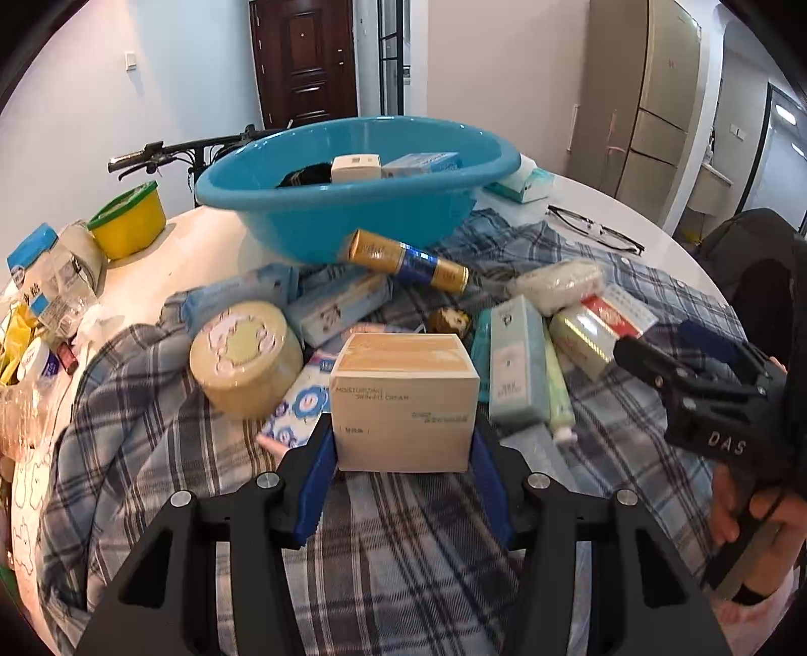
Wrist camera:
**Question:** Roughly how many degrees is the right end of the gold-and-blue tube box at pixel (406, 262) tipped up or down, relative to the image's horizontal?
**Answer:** 20° down

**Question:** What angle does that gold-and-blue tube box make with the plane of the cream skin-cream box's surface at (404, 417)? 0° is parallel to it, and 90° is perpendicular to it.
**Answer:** 21°

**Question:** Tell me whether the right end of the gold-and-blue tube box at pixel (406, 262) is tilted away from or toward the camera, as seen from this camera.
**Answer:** away

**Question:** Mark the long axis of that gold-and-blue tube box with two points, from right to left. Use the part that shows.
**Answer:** (467, 286) and (344, 241)

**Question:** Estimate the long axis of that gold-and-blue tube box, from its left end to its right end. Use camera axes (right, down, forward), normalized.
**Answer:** x=0.88, y=0.25, z=0.41

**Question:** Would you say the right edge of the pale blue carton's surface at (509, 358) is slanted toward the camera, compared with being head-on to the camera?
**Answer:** yes

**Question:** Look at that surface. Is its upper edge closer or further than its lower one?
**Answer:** further

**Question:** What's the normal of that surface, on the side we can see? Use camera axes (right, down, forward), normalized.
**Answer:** x=-0.73, y=-0.49, z=-0.47

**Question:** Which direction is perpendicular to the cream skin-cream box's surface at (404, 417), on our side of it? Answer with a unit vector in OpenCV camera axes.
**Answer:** x=0.01, y=0.15, z=-0.99

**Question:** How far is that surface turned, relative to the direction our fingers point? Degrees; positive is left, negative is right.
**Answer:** 0

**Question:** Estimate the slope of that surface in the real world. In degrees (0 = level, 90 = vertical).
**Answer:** 51°

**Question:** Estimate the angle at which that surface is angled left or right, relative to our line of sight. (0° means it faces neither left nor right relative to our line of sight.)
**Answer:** 1° right

